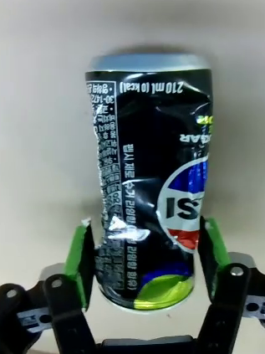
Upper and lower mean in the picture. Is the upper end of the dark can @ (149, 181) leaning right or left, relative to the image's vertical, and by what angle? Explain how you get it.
Ends: upper (152, 52); lower (145, 310)
Result: 2° right
